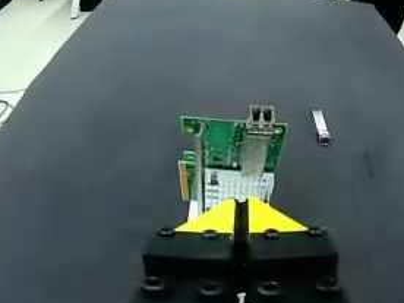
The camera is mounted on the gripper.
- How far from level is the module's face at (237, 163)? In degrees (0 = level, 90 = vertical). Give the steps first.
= Normal (right, down, forward): [-0.31, 0.62, -0.72]
Up: [-0.03, -0.63, -0.77]
Result: 80°
